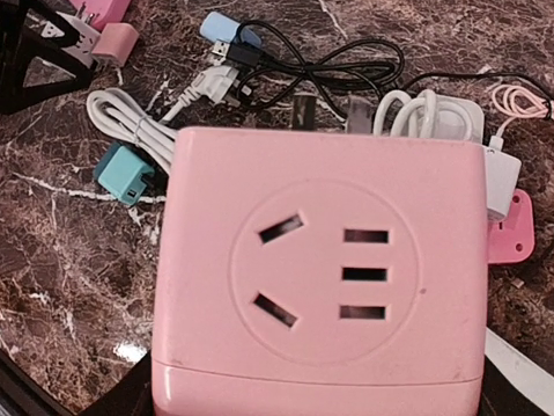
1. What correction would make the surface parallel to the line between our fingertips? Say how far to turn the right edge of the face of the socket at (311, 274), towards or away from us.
0 degrees
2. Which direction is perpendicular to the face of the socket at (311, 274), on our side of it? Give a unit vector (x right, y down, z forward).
[-0.10, -0.18, -0.98]
